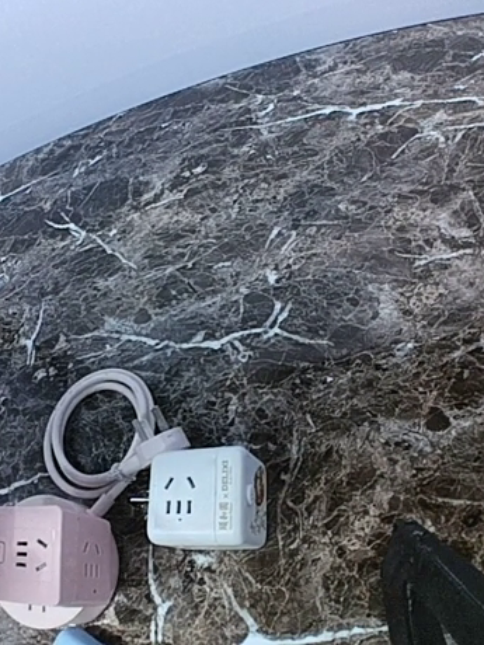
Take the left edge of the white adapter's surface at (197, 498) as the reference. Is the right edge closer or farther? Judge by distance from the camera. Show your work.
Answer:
Normal (right, down, forward): x=-0.32, y=-0.49, z=-0.82
Result: closer
